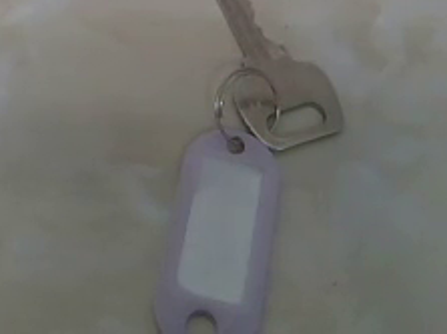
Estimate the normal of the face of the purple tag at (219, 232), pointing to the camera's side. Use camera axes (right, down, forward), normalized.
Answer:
(0.12, -0.40, -0.91)
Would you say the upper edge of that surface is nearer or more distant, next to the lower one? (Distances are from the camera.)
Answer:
More distant.
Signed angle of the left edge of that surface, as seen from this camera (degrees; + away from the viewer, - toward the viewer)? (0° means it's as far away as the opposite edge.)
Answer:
-7
